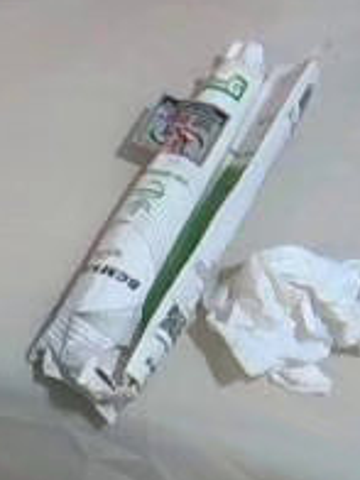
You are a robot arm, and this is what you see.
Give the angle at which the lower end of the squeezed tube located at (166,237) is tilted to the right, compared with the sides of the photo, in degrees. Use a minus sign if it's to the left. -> -29
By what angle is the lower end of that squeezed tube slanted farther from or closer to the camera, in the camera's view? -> 35° closer
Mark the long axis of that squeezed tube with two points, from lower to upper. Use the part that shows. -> (72,406) and (275,45)
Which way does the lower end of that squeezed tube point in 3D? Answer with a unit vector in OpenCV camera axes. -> (-0.36, 0.74, -0.56)
